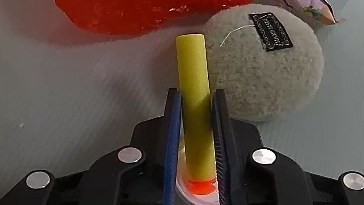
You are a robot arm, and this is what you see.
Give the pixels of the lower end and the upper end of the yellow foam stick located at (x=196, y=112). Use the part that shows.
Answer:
(x=202, y=189) and (x=190, y=34)
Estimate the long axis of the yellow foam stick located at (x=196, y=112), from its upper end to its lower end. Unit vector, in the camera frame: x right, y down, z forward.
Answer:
[0.07, 0.99, 0.11]
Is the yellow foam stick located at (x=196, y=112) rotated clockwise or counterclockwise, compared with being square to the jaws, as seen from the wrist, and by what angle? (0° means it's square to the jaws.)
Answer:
5° counterclockwise
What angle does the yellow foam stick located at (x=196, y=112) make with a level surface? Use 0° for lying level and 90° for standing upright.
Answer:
34°
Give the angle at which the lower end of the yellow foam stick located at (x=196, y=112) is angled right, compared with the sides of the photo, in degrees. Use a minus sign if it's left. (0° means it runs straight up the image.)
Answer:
4
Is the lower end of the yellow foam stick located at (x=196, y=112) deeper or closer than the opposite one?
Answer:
deeper
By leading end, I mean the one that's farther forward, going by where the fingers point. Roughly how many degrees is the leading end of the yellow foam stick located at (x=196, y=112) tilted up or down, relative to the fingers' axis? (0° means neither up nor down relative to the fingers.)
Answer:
68° up
